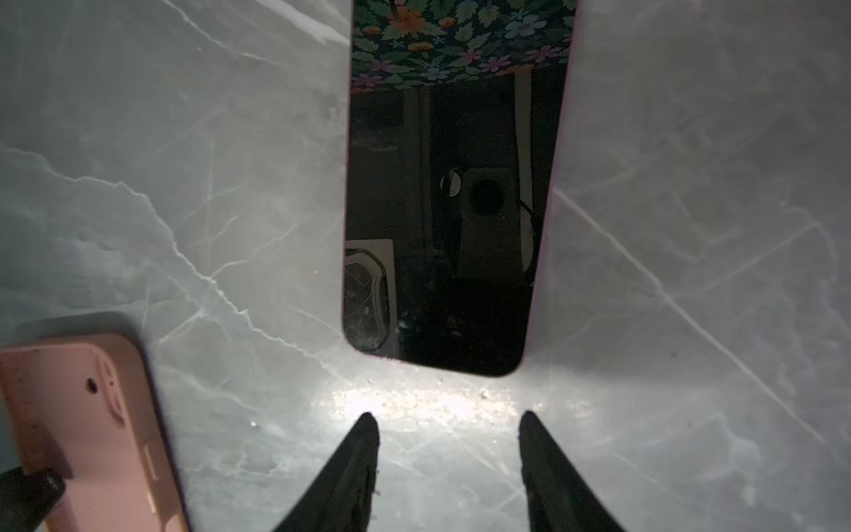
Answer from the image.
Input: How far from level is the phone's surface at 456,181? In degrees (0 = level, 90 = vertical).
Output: 3°
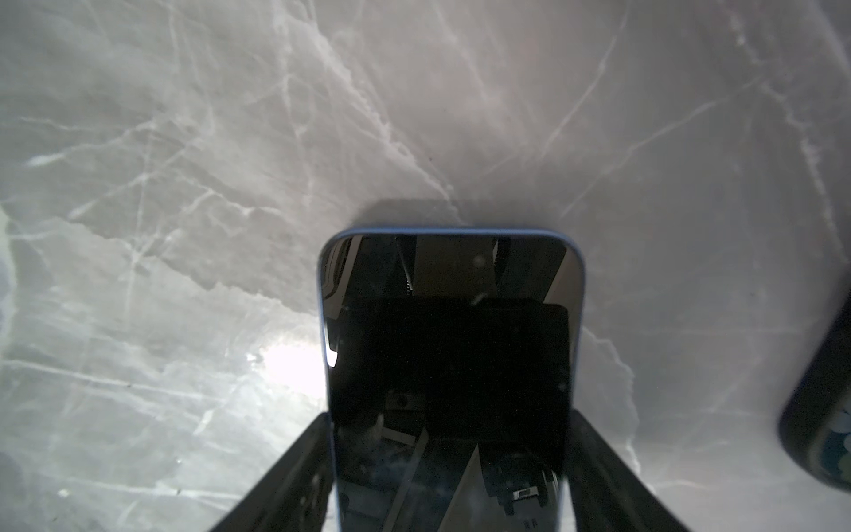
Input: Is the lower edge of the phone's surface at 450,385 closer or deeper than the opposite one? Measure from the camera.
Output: deeper
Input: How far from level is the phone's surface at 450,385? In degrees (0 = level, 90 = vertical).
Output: 4°
